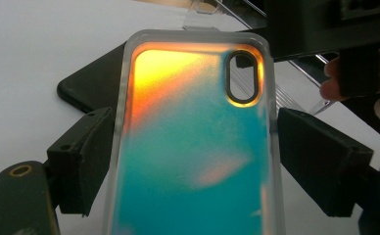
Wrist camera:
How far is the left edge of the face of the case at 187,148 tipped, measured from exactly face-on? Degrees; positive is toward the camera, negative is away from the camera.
0
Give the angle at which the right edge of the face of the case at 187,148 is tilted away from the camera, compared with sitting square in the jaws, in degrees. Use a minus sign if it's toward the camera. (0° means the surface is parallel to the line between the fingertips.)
-4
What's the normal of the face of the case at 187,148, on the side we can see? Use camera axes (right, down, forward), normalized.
[0.01, -0.26, -0.97]
